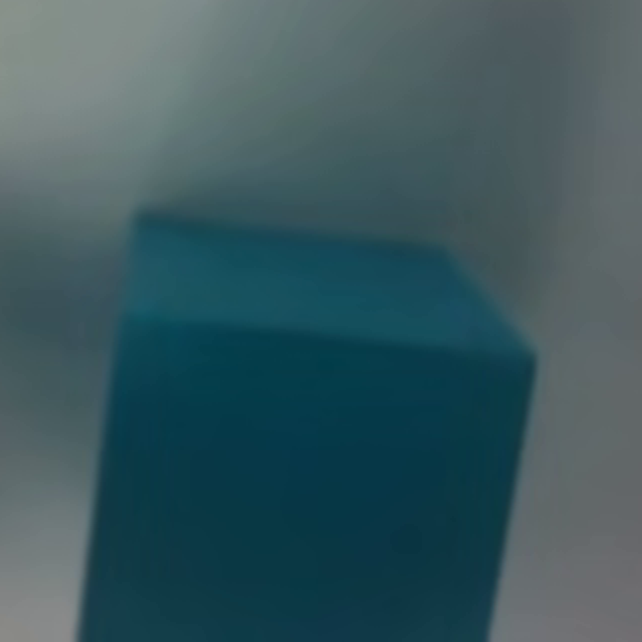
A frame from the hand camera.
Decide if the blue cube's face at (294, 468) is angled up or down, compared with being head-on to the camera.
down
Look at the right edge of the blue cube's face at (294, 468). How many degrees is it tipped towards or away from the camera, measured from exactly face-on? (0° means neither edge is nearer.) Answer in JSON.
{"direction": "away", "degrees": 7}
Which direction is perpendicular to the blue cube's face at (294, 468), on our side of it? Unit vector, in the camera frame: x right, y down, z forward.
[0.14, 0.21, -0.97]
